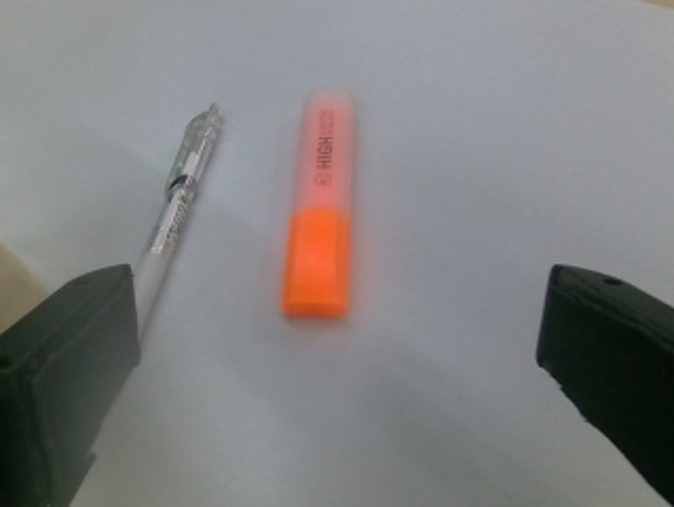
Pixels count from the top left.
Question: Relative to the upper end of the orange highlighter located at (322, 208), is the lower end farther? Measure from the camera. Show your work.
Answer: Ends: lower (310, 317); upper (335, 93)
Axis, upper to lower (right, down, forward): (-0.07, 0.84, -0.54)
Result: Nope.

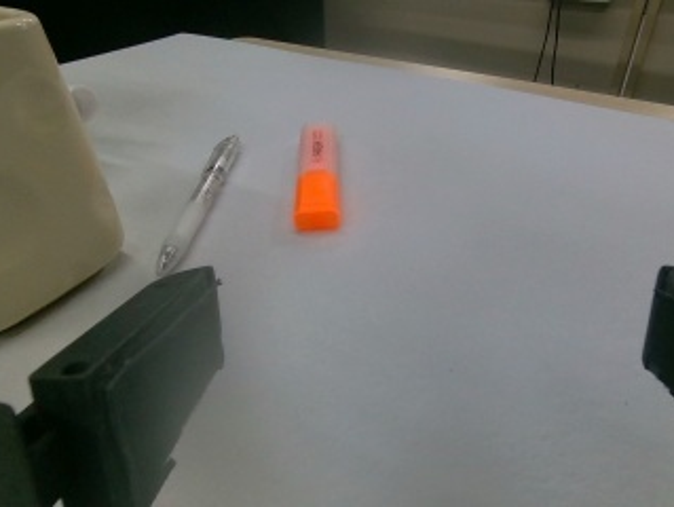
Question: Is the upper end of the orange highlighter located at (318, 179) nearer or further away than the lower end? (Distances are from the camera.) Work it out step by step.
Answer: Ends: upper (317, 125); lower (320, 231)
Axis, lower to upper (right, down, forward): (-0.04, -0.64, 0.77)
Result: Further away.

